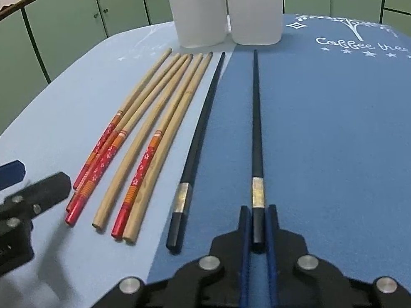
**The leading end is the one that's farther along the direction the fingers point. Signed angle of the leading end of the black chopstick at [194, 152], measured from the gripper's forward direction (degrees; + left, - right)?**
0

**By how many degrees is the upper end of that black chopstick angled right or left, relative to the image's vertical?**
Right by 15 degrees.

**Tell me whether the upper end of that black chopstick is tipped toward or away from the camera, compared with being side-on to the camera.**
Away.

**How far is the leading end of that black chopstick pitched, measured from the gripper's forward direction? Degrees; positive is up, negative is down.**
29

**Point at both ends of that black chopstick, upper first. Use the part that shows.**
[224, 52] and [171, 253]

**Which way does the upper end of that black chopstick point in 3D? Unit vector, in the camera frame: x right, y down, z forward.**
x=0.15, y=-0.69, z=0.71

